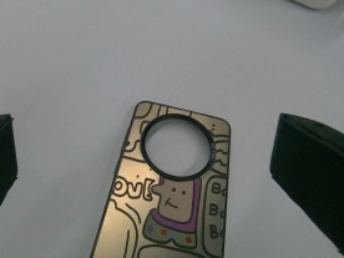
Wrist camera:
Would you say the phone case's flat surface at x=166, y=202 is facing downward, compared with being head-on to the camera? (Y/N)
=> N
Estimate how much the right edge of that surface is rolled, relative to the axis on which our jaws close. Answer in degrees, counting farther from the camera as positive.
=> 0
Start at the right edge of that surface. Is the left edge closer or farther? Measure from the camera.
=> closer
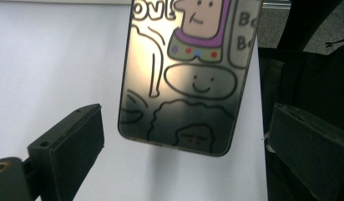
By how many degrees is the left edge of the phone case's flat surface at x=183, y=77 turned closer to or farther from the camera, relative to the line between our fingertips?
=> farther from the camera by 7 deg
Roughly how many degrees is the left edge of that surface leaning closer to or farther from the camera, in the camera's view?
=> farther from the camera by 2 deg
